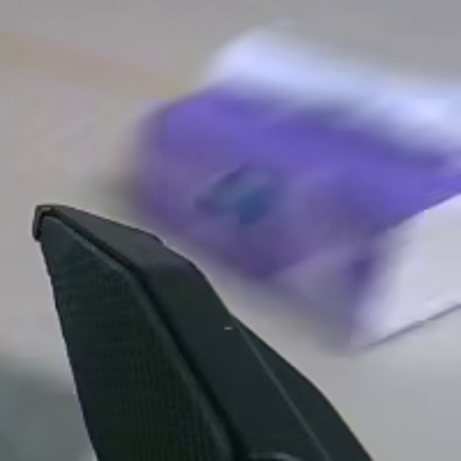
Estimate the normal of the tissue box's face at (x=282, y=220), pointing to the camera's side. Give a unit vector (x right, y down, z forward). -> x=-0.65, y=0.29, z=-0.71
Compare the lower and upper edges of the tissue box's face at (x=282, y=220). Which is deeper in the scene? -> the lower edge
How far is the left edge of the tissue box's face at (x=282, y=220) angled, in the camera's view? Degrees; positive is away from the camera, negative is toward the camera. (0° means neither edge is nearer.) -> 40
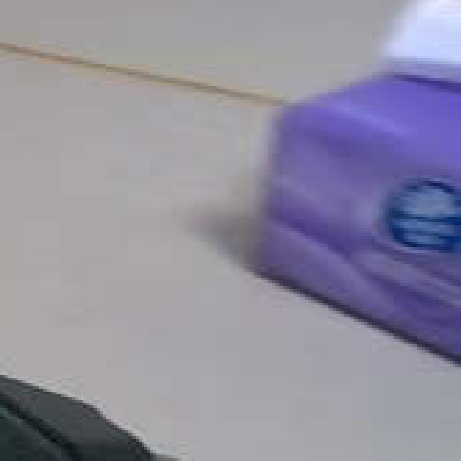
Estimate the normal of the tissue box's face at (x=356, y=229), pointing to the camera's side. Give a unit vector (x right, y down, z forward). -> x=-0.71, y=0.23, z=-0.67
